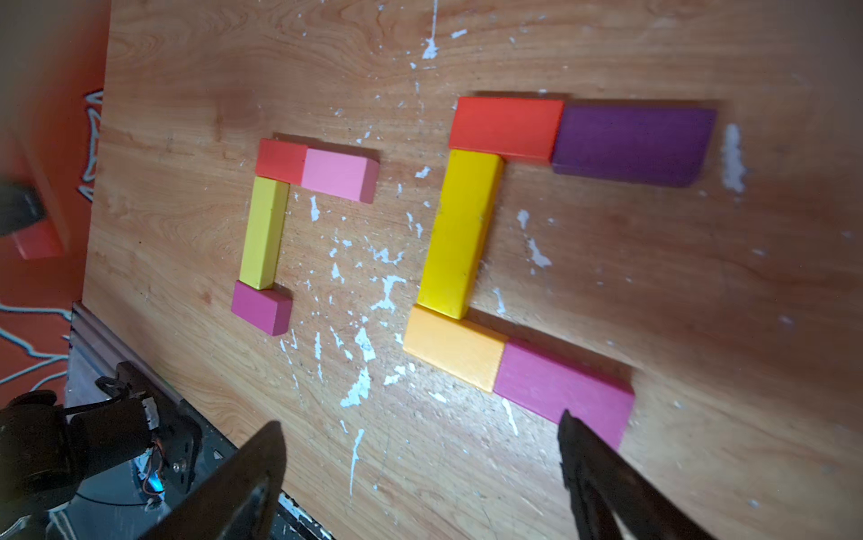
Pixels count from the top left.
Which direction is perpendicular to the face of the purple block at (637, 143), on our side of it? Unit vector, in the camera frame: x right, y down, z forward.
(-0.43, 0.04, -0.90)
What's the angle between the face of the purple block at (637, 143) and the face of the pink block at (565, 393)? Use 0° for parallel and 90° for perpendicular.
2 degrees.
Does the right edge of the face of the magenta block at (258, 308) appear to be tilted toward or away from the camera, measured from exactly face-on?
Toward.
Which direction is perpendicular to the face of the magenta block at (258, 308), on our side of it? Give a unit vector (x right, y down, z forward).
(-0.43, 0.01, -0.90)
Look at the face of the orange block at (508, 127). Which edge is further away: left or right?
Left.
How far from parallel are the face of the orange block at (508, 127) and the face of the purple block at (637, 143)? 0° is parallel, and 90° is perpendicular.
2 degrees.
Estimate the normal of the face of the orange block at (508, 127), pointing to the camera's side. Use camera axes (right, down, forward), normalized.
(-0.44, 0.00, -0.90)
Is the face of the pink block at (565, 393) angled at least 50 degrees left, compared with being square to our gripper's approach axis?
Nope.
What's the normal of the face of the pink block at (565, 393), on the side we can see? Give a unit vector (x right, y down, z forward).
(-0.43, 0.00, -0.90)
